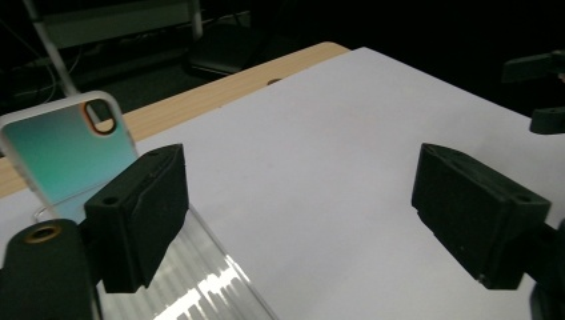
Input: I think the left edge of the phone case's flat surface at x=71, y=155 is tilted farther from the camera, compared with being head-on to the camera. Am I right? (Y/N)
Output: N
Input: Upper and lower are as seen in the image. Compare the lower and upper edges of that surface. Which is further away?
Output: the lower edge
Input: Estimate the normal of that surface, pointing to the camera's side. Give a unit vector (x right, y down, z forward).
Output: (0.67, 0.47, -0.58)
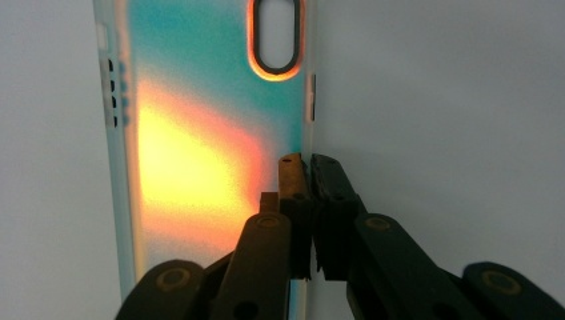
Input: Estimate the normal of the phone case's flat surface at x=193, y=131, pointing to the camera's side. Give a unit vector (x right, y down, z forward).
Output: (-0.06, 0.19, -0.98)
